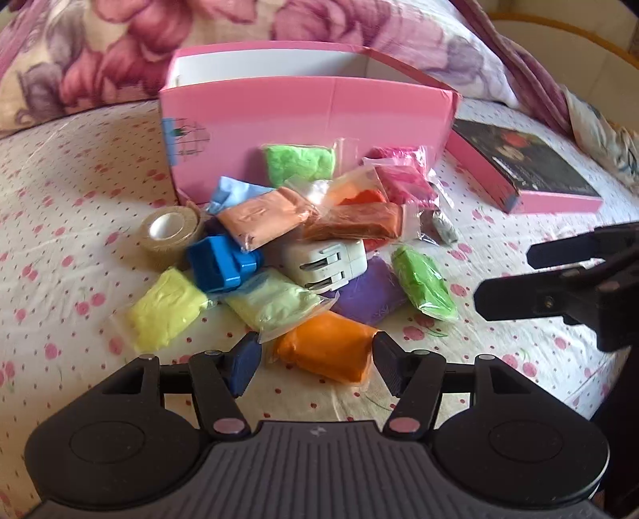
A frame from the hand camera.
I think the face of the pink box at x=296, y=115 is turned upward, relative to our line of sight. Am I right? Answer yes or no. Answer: No.
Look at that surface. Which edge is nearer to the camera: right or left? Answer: Left.
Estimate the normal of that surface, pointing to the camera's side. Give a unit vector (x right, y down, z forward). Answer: x=0.35, y=0.73, z=-0.59
